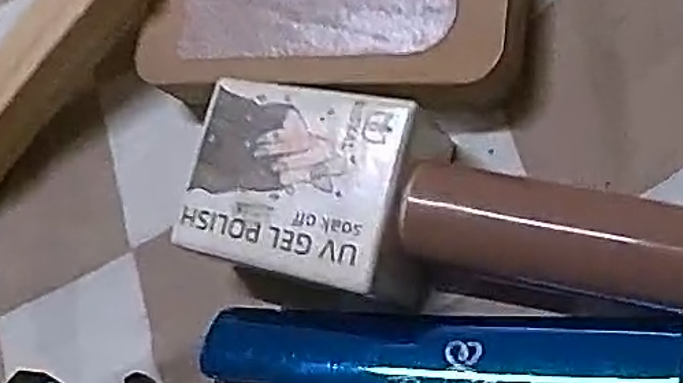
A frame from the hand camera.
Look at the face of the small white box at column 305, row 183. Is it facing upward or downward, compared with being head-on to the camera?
Up
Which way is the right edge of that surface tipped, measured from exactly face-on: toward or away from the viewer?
Toward
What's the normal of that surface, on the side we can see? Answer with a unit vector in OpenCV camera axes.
[-0.42, -0.25, -0.87]
